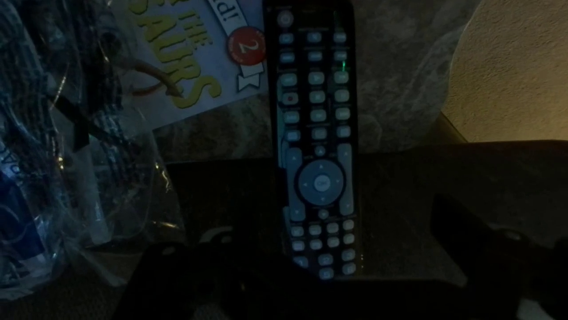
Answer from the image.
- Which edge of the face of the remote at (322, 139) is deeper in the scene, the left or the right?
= the right edge
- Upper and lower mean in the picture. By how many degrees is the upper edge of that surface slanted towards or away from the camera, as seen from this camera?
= 3° towards the camera
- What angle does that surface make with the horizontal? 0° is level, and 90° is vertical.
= 38°
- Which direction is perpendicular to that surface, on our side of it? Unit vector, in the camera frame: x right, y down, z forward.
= [0.15, 0.12, -0.98]
